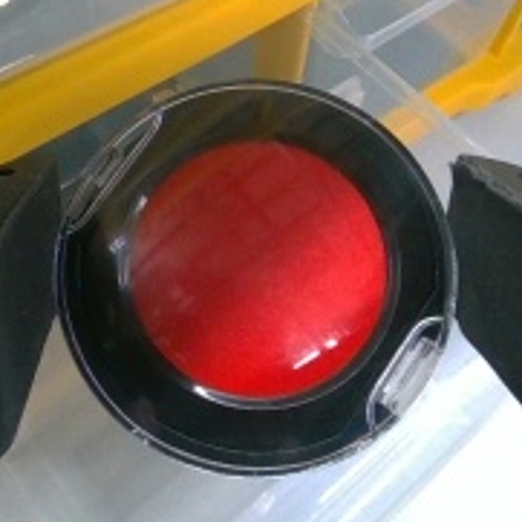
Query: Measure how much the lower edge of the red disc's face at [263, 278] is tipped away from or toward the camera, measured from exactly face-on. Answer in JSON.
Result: {"direction": "toward", "degrees": 6}
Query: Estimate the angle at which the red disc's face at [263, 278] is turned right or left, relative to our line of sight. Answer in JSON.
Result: {"direction": "right", "degrees": 6}
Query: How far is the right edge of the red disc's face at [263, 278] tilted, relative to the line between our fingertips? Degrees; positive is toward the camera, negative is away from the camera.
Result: -1
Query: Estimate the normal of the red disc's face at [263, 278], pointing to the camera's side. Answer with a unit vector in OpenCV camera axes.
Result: [0.10, -0.13, -0.99]
